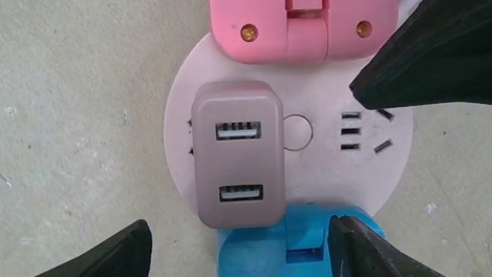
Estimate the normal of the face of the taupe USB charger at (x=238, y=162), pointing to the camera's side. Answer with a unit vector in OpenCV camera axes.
[0.09, 0.16, -0.98]
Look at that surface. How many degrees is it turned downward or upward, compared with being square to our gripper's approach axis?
Upward by 38°.
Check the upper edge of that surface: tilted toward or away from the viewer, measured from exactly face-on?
Toward the viewer.
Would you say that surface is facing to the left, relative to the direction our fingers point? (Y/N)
N
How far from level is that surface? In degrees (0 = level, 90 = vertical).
3°.
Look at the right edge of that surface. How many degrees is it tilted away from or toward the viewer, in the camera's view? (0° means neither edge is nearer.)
Away from the viewer by 5°.
